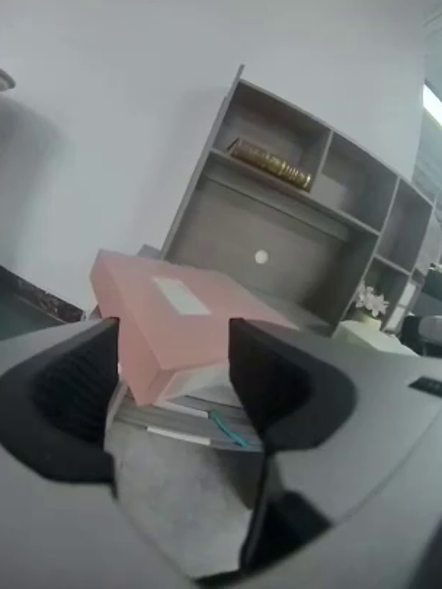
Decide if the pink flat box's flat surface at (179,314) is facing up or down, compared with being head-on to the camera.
up
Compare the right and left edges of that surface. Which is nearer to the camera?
left
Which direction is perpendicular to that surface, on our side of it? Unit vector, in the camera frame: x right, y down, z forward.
x=0.43, y=-0.84, z=-0.32
